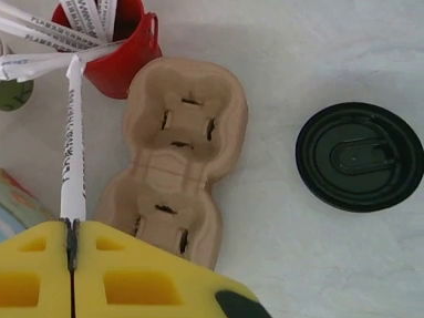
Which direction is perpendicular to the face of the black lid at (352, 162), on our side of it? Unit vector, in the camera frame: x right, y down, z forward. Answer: (-0.10, -0.06, -0.99)
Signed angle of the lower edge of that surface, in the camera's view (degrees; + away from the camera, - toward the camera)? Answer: -4
